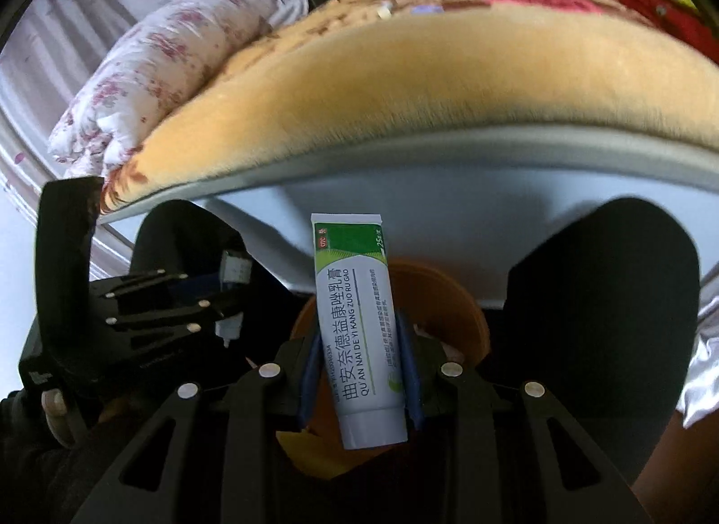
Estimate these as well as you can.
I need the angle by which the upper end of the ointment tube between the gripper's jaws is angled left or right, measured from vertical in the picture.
left by 9 degrees
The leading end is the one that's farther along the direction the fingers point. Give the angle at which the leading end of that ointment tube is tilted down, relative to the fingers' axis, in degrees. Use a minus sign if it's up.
-45
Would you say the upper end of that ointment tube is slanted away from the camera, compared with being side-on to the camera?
yes
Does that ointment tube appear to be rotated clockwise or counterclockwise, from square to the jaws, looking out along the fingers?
counterclockwise
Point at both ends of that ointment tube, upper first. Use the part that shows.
<340, 210> and <378, 447>
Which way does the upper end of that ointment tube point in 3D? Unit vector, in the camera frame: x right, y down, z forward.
x=-0.15, y=-0.87, z=0.46
